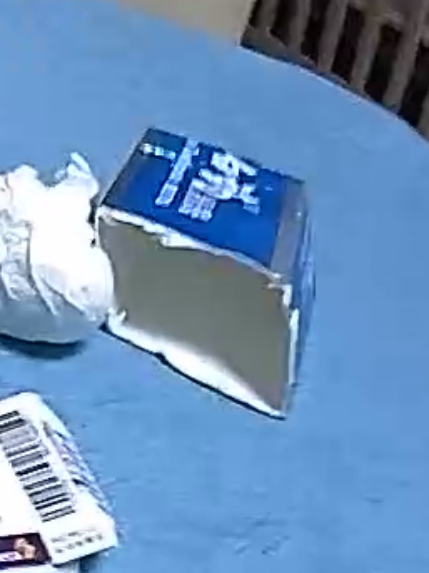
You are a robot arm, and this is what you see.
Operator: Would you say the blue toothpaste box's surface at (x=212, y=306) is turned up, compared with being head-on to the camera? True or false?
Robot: false
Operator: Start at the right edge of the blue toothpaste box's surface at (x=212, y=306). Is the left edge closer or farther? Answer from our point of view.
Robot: farther
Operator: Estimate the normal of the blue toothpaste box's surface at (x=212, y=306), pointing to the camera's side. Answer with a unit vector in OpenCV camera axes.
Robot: (-0.25, 0.37, -0.89)
